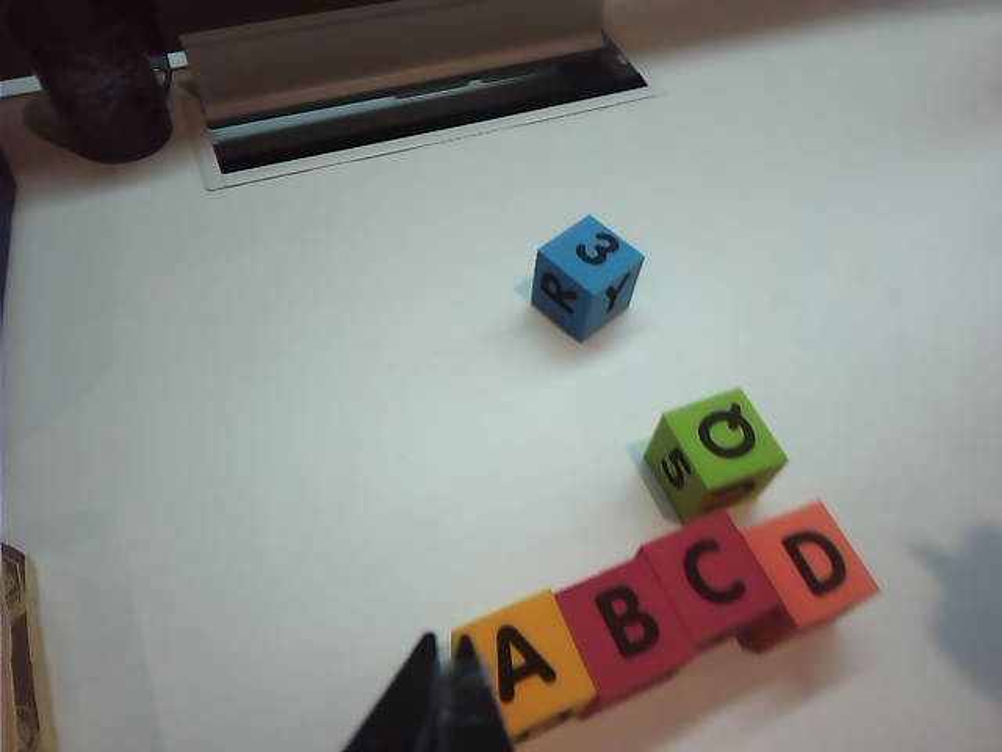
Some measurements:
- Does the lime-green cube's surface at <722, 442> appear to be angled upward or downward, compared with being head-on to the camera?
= up
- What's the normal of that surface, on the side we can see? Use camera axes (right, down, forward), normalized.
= x=0.05, y=-0.56, z=-0.83
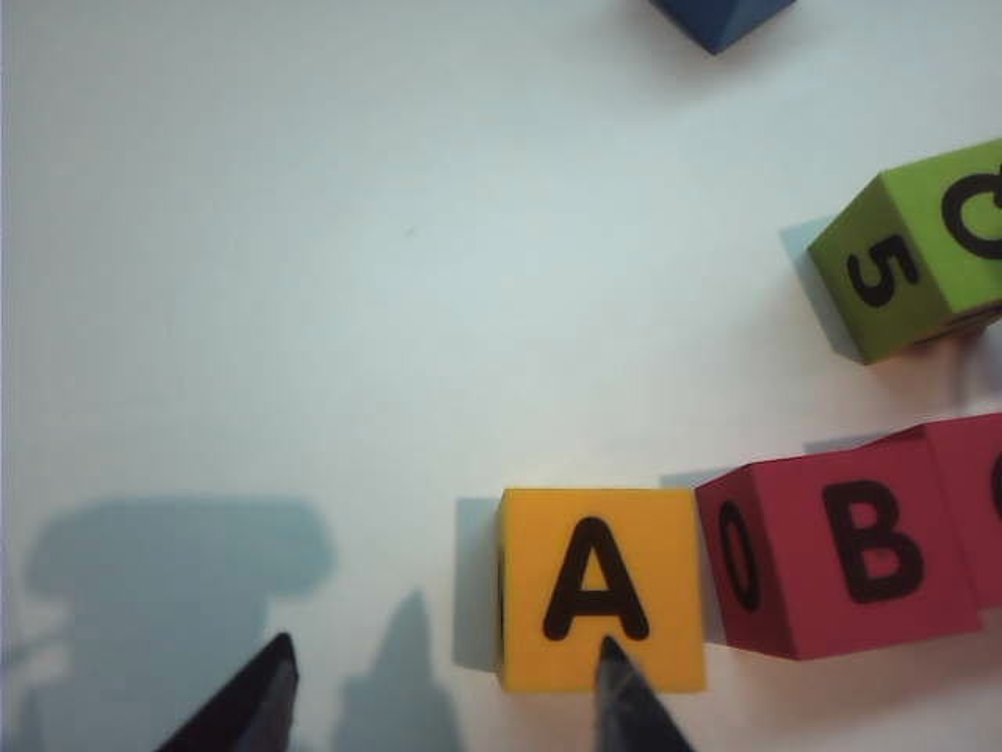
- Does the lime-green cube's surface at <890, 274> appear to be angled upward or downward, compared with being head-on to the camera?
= down
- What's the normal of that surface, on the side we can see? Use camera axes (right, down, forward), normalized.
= x=-0.95, y=0.29, z=-0.13
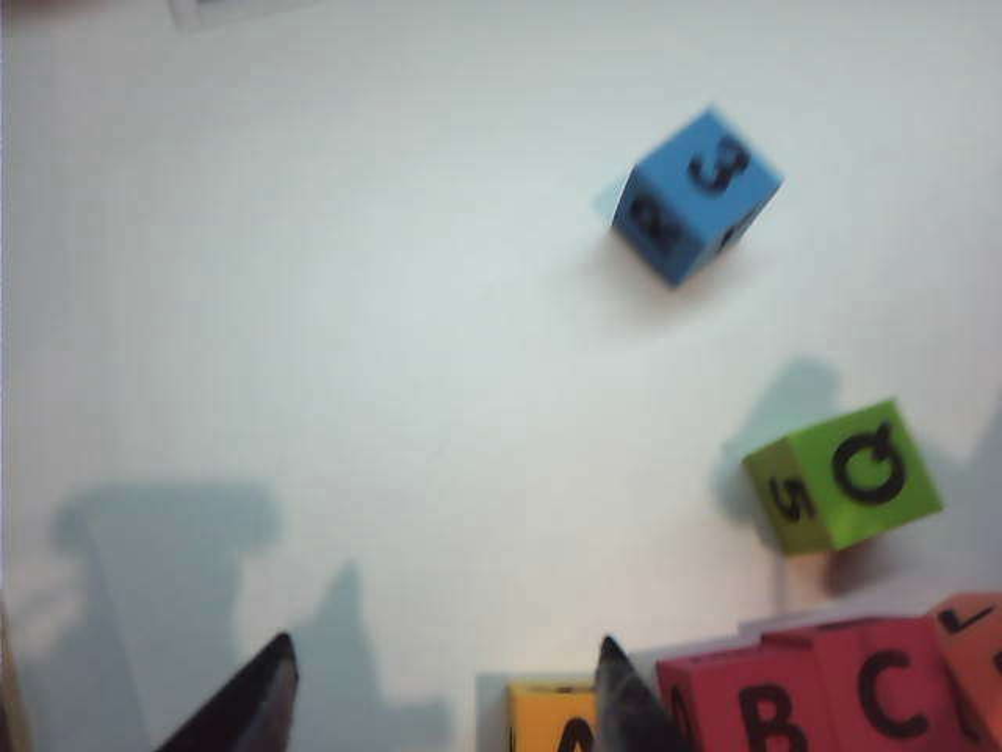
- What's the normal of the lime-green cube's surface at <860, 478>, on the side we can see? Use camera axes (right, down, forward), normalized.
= x=0.05, y=-0.27, z=-0.96
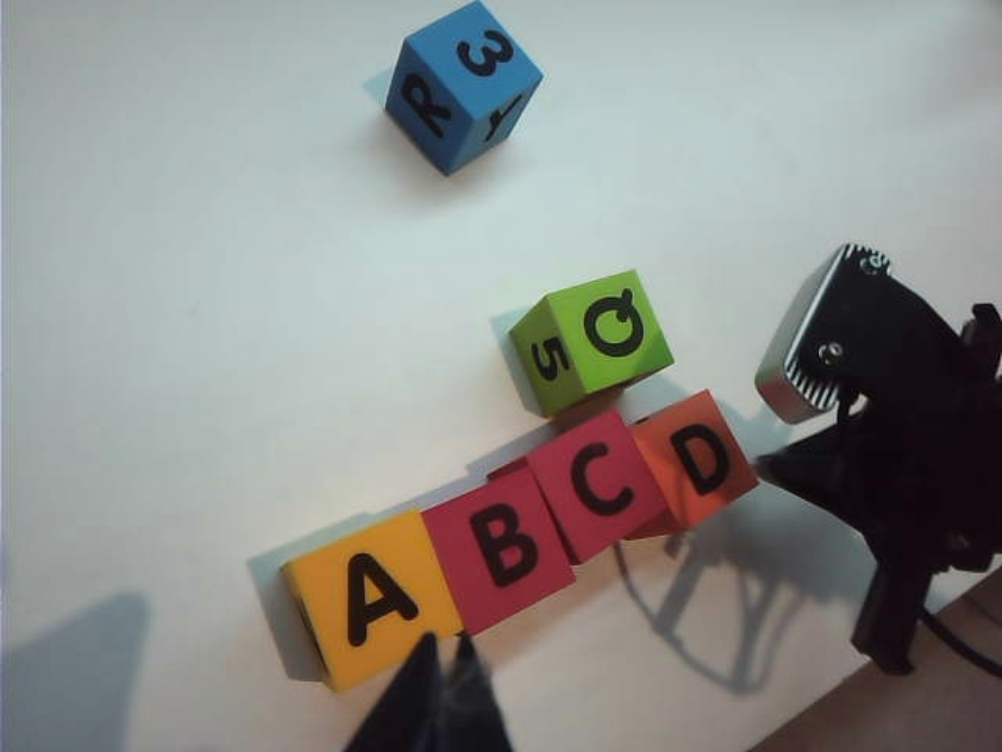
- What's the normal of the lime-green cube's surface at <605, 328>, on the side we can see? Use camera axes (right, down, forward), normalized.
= x=0.33, y=-0.27, z=-0.90
